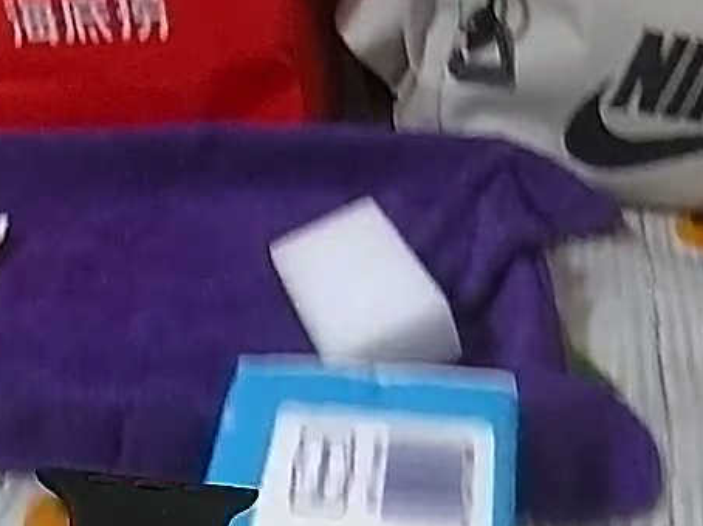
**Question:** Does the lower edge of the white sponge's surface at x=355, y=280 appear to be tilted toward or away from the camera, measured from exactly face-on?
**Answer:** toward

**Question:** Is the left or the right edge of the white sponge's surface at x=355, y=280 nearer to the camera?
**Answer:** right

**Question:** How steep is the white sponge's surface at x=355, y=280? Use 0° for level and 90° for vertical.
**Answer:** 18°

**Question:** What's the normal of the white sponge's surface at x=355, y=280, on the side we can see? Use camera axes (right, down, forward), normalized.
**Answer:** x=-0.31, y=-0.73, z=-0.61

